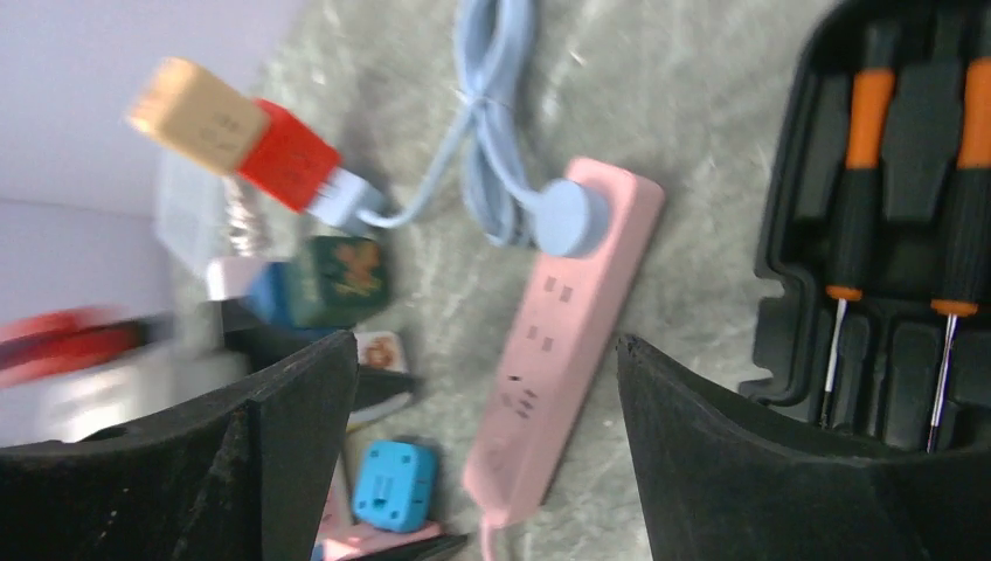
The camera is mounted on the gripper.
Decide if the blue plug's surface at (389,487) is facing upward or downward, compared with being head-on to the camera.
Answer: Upward.
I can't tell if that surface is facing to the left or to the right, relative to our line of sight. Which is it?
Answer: To the left.
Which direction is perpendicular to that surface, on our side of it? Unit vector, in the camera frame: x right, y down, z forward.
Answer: (-0.64, -0.36, -0.68)
